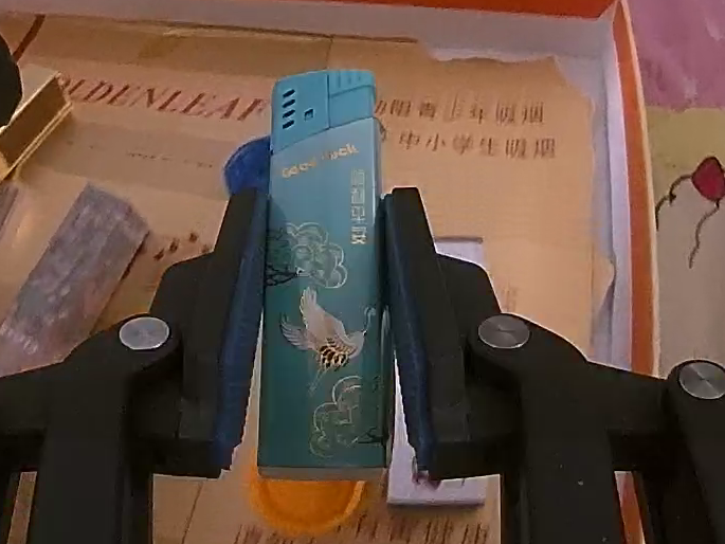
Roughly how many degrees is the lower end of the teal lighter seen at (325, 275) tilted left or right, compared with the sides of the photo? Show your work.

Ends: lower (326, 478); upper (324, 70)
Result: 0°

